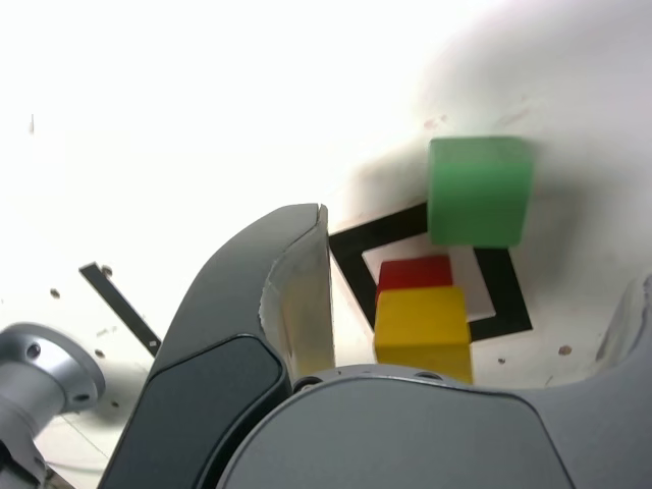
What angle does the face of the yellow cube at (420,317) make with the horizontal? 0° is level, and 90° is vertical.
90 deg
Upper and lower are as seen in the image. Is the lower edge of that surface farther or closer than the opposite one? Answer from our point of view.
closer
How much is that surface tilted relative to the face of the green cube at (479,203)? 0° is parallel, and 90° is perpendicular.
89 deg
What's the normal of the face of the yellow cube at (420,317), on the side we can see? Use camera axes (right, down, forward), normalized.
(-0.19, -0.86, -0.48)
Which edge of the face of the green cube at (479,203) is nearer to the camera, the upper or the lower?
the upper edge
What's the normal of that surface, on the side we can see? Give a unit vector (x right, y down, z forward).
(-0.18, 0.50, -0.85)
